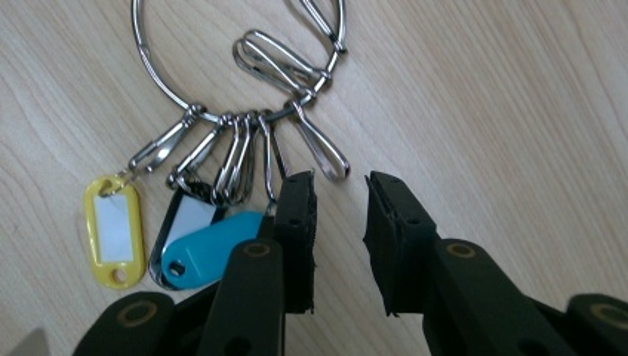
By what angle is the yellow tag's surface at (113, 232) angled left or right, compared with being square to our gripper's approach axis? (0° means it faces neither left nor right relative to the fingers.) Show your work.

Normal (right, down, forward): x=0.05, y=0.06, z=-1.00
Fingers: x=-0.01, y=-0.31, z=0.95
Result: right by 2°

